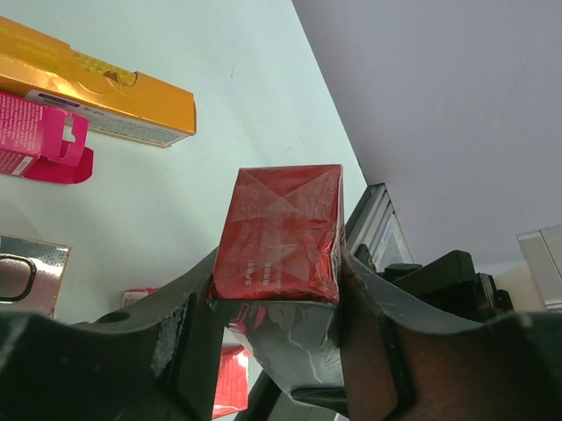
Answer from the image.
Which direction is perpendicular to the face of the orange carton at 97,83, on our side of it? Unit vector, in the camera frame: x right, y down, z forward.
(0.78, -0.14, -0.61)
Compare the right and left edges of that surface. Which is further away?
Right
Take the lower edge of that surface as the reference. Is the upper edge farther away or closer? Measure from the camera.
Farther away
